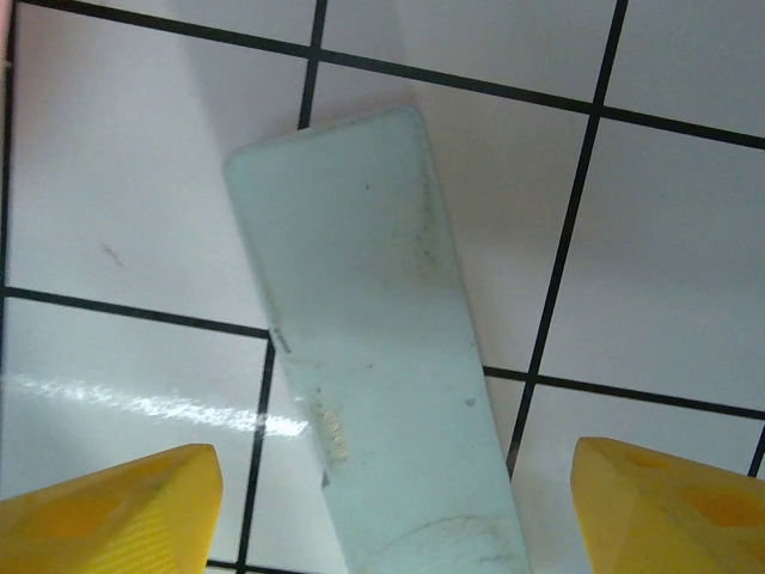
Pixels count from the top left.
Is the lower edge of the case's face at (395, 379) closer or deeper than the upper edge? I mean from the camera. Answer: Deeper.
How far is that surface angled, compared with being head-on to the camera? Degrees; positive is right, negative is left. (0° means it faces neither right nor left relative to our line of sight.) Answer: 2
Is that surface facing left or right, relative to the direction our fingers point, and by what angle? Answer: 1° right.
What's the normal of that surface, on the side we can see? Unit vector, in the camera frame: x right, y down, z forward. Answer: (0.00, 0.23, -0.97)
